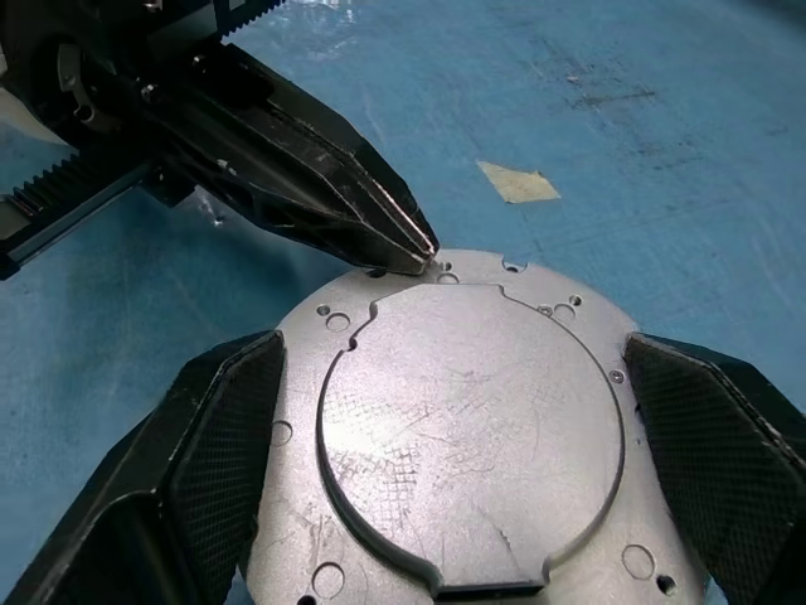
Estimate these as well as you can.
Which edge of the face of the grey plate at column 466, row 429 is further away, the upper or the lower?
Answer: Upper
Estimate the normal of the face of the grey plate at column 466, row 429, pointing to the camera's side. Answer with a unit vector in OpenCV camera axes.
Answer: [0.04, -0.63, -0.77]
